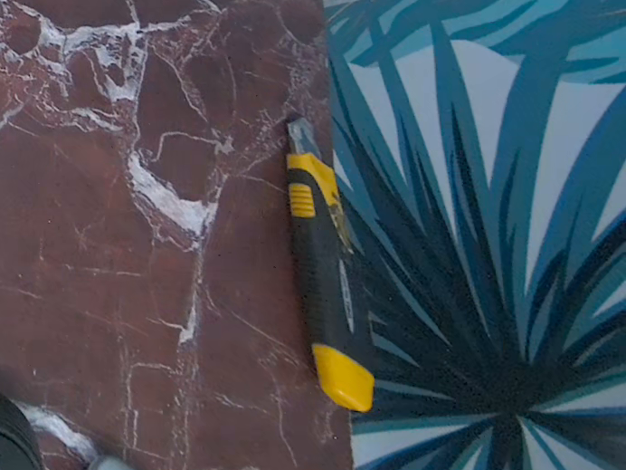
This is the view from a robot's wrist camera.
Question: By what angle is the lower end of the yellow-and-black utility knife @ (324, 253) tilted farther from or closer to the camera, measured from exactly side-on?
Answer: Closer by 5 degrees

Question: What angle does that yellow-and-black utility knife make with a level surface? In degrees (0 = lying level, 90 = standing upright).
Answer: 4 degrees

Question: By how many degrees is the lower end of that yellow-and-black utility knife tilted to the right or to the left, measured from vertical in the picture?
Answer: Right by 11 degrees

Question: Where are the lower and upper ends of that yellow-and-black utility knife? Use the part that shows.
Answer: (353, 410) and (299, 118)

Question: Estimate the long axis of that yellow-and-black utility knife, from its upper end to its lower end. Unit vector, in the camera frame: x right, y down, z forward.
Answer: x=0.02, y=0.99, z=-0.10

